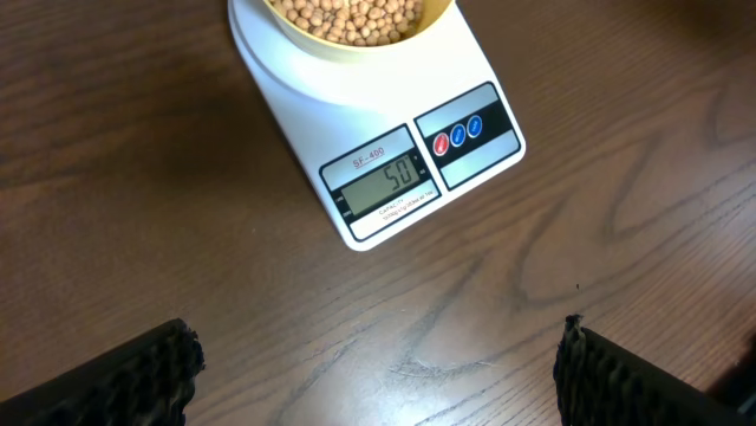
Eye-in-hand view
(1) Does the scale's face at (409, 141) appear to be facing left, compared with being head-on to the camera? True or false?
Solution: False
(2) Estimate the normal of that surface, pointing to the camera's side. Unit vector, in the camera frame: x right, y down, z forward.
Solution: (0.24, 0.00, -0.97)
